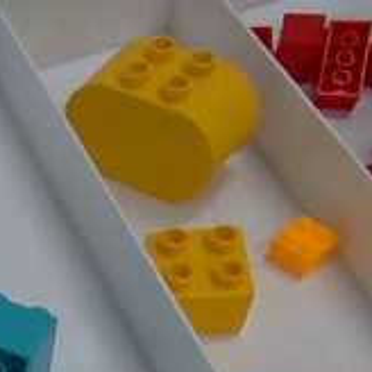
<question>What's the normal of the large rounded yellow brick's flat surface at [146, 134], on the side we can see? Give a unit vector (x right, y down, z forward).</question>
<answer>[-0.44, 0.50, -0.75]</answer>
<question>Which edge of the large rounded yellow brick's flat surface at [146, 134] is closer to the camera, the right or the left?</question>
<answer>the right edge</answer>
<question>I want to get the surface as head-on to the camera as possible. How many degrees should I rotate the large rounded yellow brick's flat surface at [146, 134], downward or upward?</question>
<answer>turn it upward by 32°</answer>
